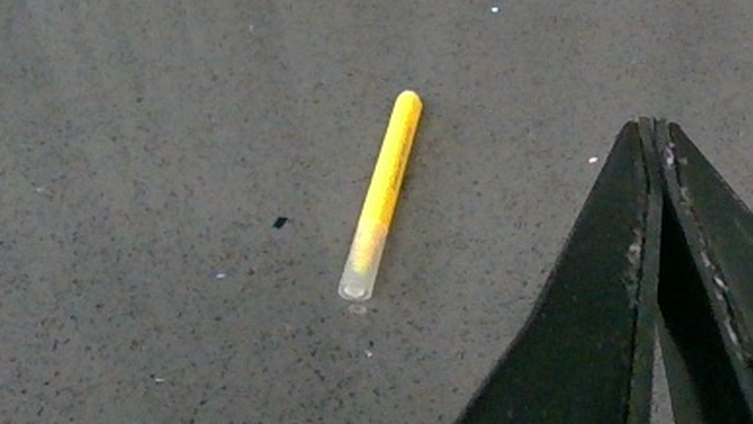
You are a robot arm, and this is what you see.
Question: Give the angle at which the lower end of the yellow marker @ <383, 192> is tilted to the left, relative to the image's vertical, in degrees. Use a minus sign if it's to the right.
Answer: 16

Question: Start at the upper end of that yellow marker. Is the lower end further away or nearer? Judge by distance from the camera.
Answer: nearer

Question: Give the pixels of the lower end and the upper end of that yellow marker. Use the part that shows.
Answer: <352, 300> and <411, 91>

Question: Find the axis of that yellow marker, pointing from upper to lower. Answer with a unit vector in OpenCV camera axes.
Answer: x=-0.20, y=0.77, z=-0.61

